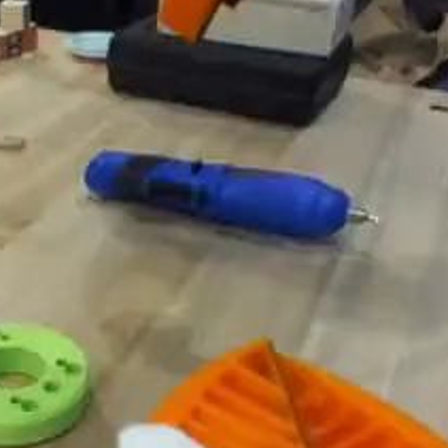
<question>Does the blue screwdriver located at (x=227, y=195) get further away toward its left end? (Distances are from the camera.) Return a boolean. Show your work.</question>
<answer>Ends: left (x=86, y=168); right (x=376, y=223)
Axis, right to left (right, down, forward): x=-0.96, y=-0.21, z=0.20
Result: true</answer>
